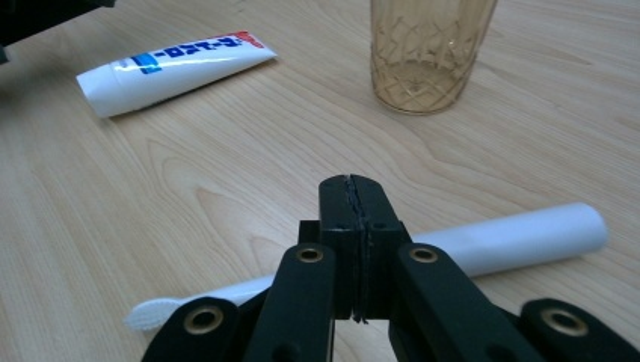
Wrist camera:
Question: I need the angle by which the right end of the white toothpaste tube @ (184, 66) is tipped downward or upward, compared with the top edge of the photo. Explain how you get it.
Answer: Ends: right (271, 40); left (86, 96)
Result: 17 deg up

